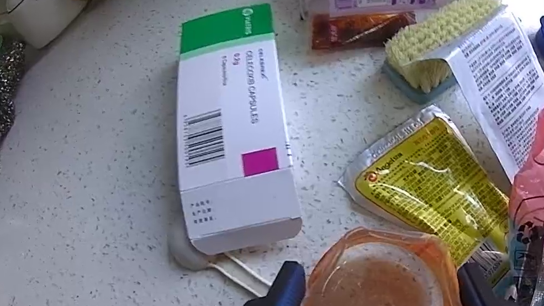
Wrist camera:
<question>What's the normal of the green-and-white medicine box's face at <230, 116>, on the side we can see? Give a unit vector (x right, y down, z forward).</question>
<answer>[-0.17, -0.34, -0.92]</answer>
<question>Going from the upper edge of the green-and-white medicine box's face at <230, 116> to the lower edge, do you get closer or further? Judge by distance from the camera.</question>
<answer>closer</answer>
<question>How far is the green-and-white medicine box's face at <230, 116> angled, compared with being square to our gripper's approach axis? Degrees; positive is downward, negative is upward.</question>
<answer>-31</answer>
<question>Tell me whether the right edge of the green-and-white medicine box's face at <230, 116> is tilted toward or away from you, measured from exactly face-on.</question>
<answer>toward me</answer>
